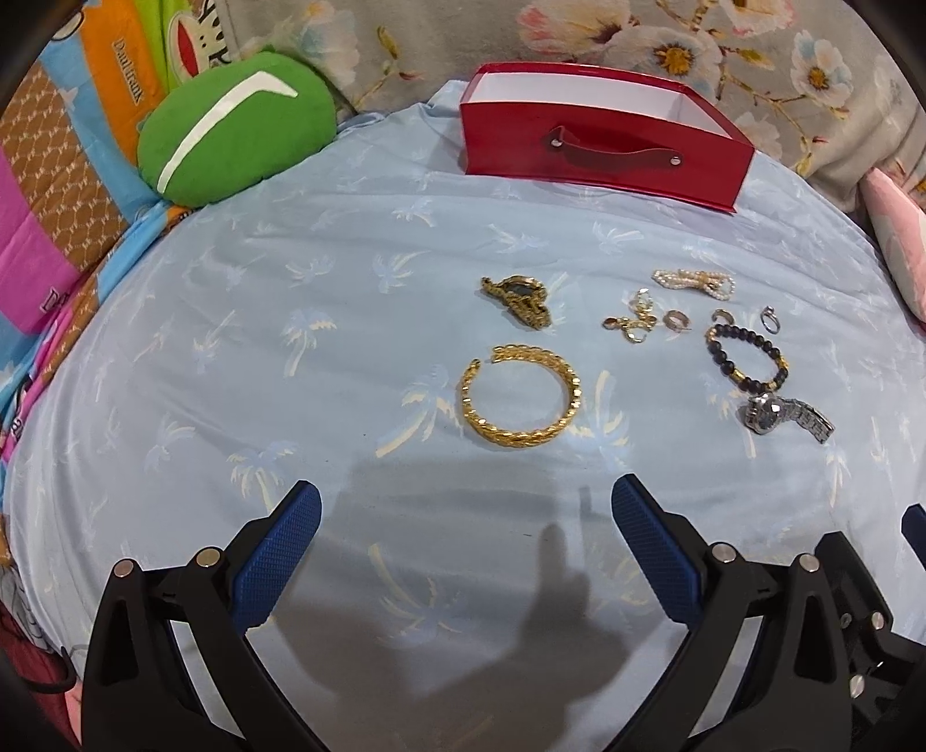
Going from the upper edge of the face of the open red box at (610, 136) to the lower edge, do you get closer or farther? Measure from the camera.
Farther.
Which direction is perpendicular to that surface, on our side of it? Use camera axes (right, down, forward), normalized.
x=-0.16, y=0.87, z=-0.46
